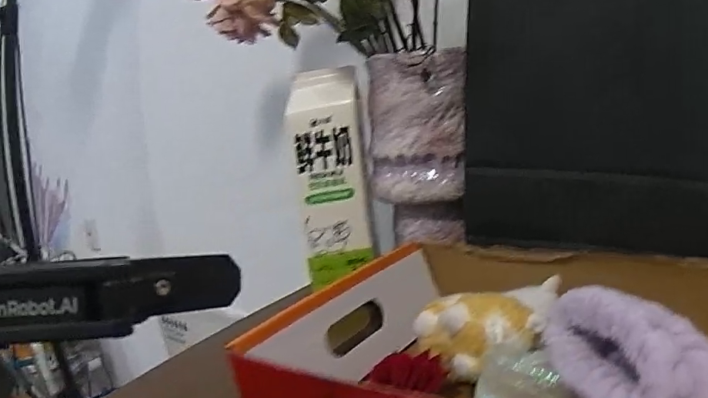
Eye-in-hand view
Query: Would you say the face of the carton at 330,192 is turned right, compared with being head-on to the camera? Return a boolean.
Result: false
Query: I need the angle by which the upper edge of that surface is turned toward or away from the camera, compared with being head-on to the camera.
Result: toward the camera by 9 deg
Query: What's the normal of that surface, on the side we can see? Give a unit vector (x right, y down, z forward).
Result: (-0.13, 0.17, -0.98)
